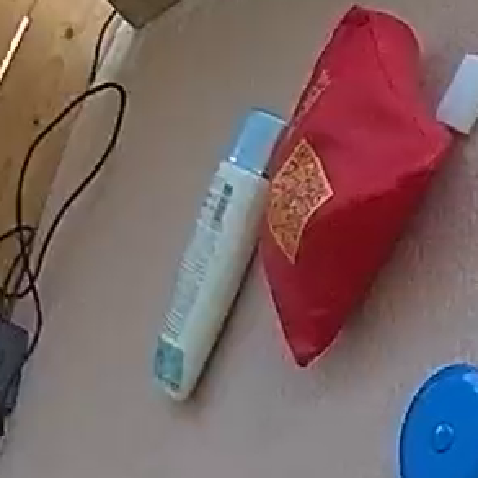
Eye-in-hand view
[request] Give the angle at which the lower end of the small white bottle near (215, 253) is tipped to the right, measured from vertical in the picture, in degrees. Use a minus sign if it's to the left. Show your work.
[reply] Ends: lower (171, 397); upper (268, 111)
Result: -19
